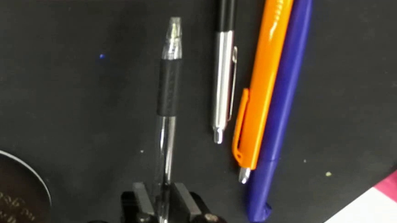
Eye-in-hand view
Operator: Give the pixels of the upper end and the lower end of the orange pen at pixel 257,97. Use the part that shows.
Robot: 281,0 and 237,181
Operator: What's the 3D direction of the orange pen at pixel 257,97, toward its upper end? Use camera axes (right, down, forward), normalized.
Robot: x=0.09, y=-0.92, z=-0.39
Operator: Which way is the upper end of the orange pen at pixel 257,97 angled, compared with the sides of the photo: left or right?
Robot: right
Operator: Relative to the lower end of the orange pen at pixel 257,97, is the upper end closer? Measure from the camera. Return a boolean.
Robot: true
